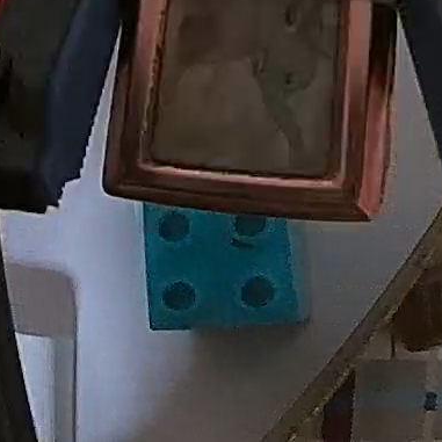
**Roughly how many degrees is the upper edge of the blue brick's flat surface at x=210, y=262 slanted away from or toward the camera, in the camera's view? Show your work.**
Normal (right, down, forward): (-0.14, -0.07, -0.99)
Result: 1 degree away from the camera.

